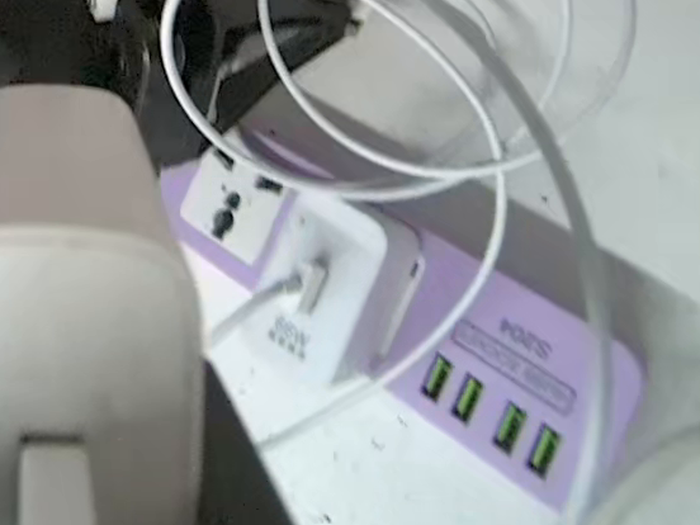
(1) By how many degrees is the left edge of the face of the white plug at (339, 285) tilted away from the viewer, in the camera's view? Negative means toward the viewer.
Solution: 11
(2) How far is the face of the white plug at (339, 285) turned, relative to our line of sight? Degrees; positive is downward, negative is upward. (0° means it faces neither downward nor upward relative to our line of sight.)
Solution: 5
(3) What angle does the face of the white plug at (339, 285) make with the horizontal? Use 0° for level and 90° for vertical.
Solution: 6°
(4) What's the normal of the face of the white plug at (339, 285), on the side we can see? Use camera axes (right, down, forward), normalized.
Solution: [-0.18, 0.07, -0.98]
